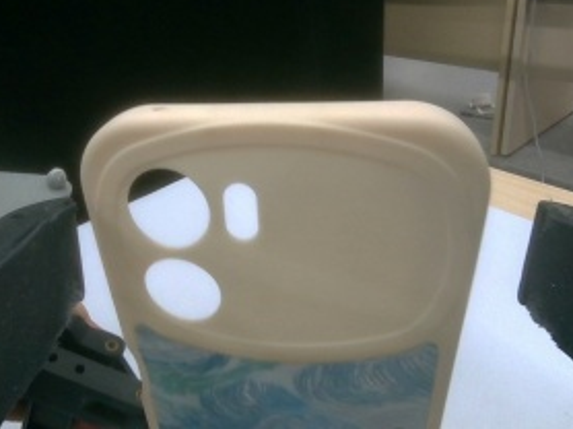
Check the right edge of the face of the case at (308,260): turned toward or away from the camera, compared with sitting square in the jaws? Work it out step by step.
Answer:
Normal (right, down, forward): x=-0.11, y=0.54, z=-0.83
Line between the fingertips: x=1.00, y=0.00, z=0.07
Result: Toward
